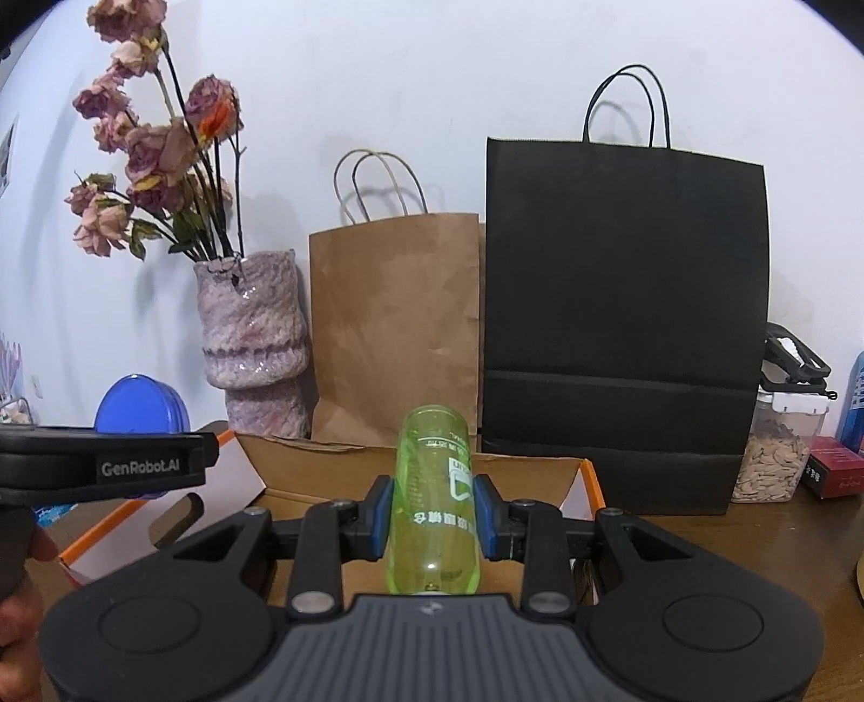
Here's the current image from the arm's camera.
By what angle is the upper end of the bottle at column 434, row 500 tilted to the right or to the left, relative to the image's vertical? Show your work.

Ends: upper column 435, row 405; lower column 433, row 594
Result: 1° to the right

